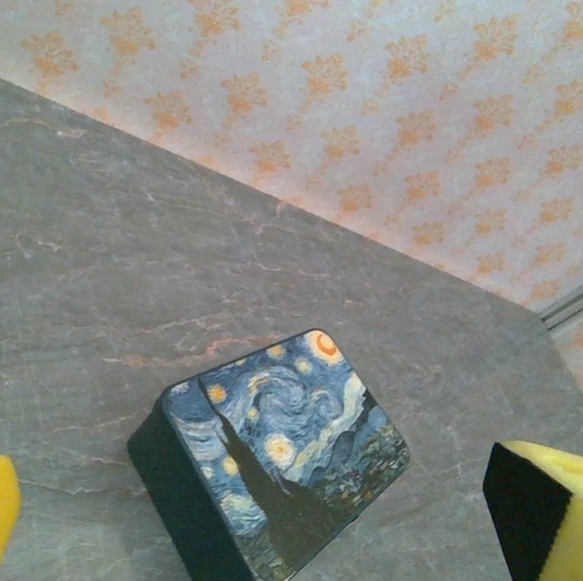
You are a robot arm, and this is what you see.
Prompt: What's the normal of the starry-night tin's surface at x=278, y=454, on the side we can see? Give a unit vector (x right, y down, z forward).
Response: x=0.55, y=-0.58, z=-0.60

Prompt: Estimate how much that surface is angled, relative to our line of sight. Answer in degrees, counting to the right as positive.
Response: 35

